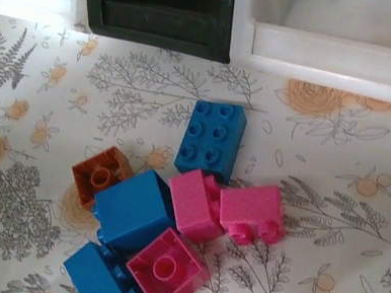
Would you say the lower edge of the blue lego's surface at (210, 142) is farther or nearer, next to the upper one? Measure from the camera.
nearer
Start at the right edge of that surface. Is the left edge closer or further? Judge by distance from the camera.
further
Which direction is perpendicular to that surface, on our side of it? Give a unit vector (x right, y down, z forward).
[-0.28, -0.48, -0.83]
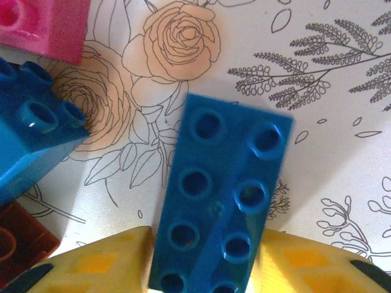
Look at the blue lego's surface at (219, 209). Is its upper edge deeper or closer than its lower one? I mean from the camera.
closer
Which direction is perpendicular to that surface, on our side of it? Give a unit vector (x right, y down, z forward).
[-0.04, 0.16, -0.99]
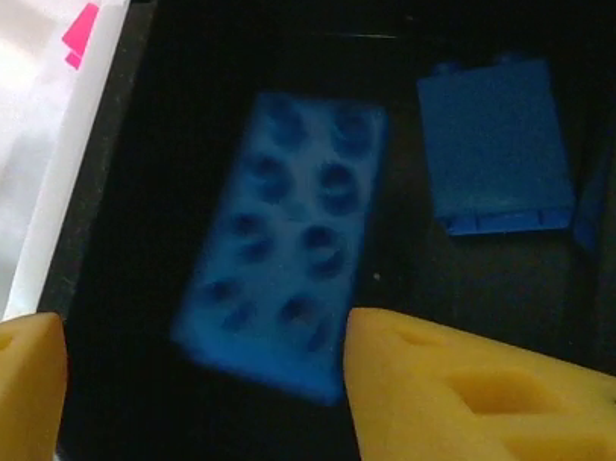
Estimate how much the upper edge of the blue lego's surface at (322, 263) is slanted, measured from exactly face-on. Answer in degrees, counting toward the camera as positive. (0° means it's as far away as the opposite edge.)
-6
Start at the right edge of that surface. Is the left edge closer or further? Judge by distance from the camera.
further
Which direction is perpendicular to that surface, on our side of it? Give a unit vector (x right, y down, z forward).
[-0.29, -0.15, -0.94]
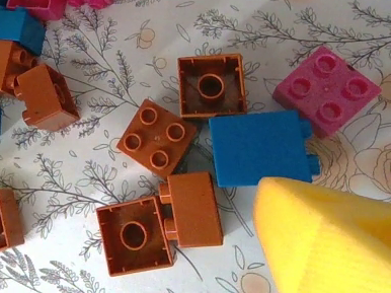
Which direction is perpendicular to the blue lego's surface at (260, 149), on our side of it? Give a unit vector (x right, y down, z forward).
[-0.05, -0.10, -0.99]
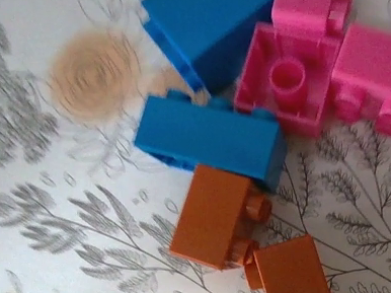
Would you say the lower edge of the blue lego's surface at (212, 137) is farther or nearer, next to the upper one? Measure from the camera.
nearer
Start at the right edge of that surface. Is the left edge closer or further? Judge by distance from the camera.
further
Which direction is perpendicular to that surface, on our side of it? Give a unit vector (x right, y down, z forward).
[-0.31, -0.24, -0.92]
